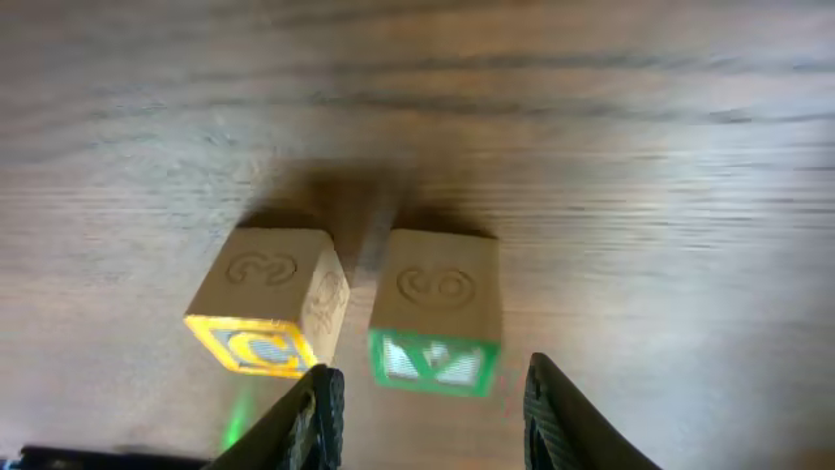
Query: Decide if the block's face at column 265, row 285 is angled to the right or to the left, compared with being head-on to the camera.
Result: Left.
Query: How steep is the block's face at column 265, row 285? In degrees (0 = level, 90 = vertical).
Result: 87 deg.
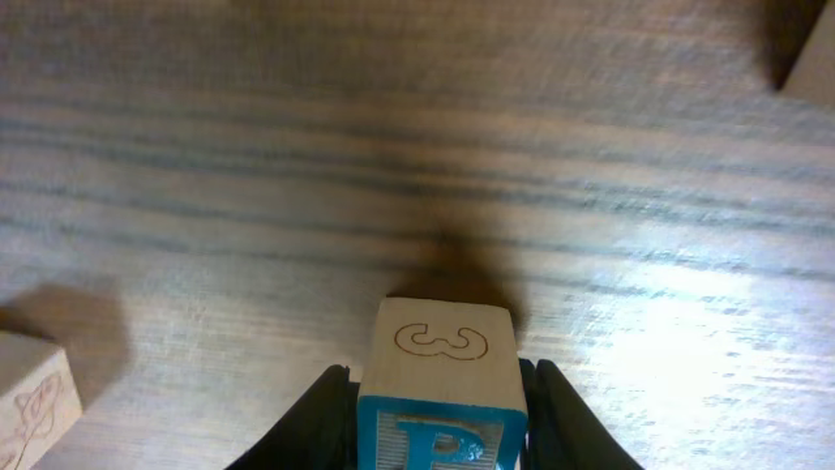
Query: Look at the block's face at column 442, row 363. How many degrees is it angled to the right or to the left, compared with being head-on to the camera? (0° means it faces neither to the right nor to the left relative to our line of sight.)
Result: 6 deg right.
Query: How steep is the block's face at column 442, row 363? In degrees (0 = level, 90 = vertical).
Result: 86 deg.
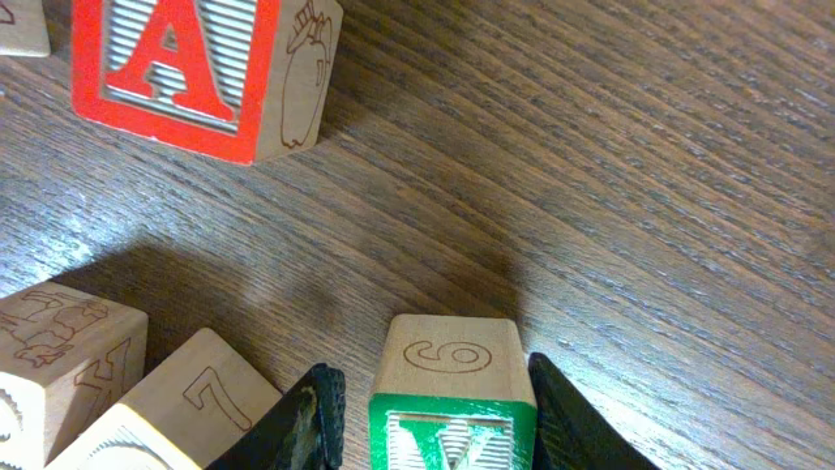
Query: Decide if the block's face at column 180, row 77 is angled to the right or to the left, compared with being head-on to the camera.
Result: Left.
